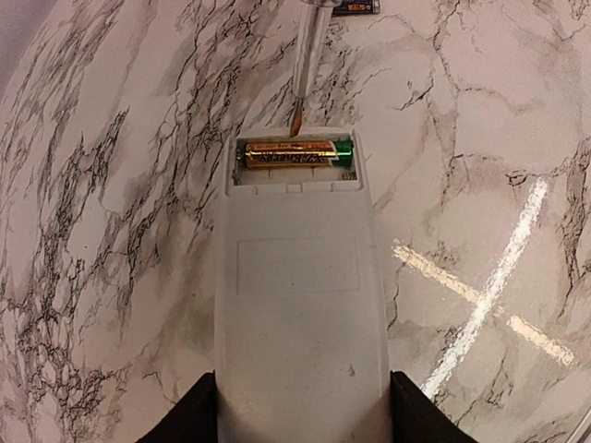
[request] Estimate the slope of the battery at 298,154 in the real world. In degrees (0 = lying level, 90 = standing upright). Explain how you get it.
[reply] Ends: right 352,154; left 244,156
Axis, left to right (right, down, forward): (1.00, 0.00, -0.06)
Up: (-0.25, -0.09, -0.96)
Result: 11 degrees
